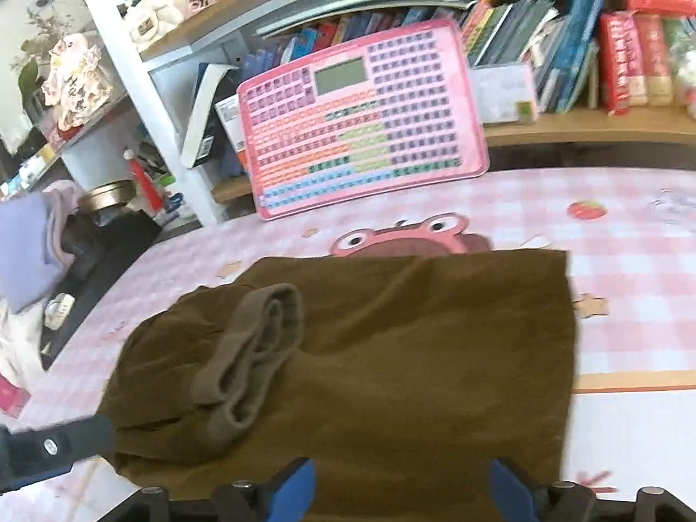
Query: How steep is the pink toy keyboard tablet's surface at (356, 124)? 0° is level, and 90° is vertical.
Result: 63°
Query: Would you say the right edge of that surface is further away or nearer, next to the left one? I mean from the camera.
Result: nearer
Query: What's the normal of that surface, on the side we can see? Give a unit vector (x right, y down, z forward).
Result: (-0.37, 0.16, -0.92)
